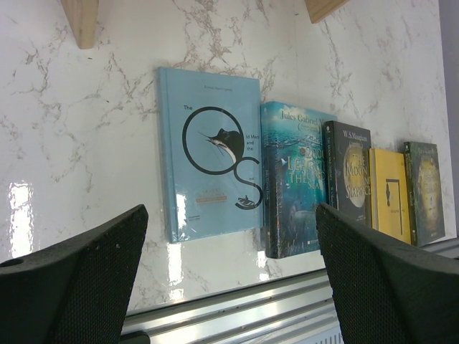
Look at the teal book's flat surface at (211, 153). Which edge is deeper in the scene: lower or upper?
upper
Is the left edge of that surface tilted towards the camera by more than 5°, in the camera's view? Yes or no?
yes
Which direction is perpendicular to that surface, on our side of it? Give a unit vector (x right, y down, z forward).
x=0.47, y=-0.07, z=-0.88
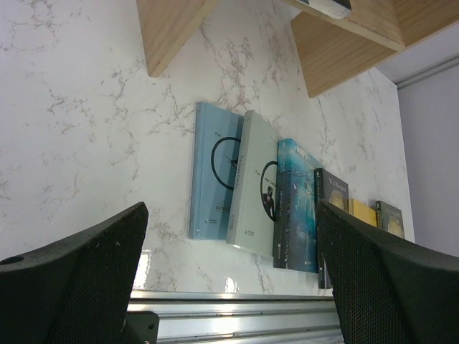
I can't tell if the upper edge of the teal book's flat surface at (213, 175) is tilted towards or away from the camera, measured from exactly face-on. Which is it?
away
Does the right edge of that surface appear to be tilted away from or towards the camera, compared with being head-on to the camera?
away
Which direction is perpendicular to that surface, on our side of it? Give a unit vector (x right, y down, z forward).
x=0.55, y=-0.21, z=-0.80
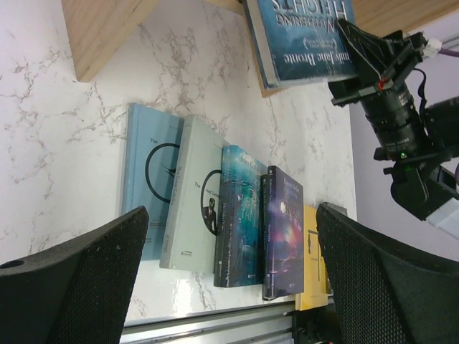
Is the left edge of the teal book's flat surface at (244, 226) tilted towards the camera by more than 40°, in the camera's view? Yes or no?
yes
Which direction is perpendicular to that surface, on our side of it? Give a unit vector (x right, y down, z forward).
x=0.85, y=-0.09, z=-0.52
